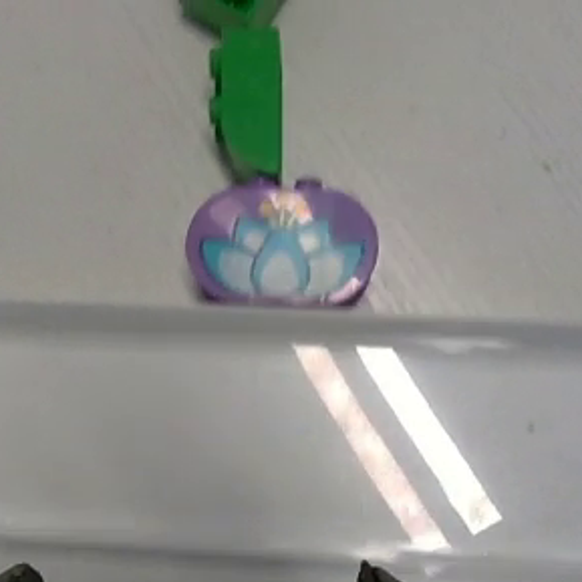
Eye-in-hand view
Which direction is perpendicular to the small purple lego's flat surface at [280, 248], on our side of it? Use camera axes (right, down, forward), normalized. (-0.02, -0.21, -0.98)
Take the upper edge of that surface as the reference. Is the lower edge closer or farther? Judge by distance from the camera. Closer
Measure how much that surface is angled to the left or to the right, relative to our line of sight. Left by 2 degrees
